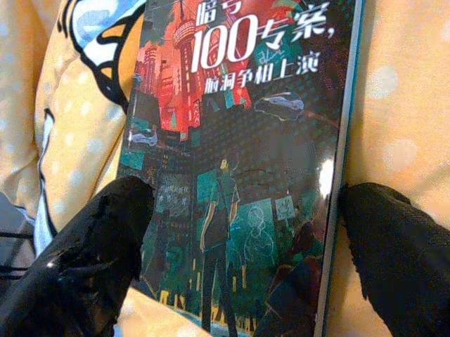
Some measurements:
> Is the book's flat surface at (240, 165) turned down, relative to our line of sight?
no
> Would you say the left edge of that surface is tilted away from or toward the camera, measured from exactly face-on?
away from the camera
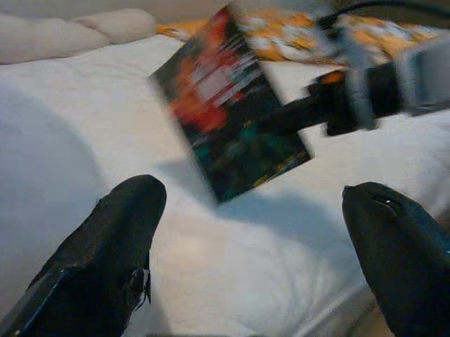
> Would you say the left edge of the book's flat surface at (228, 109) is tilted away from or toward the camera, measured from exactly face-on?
away from the camera
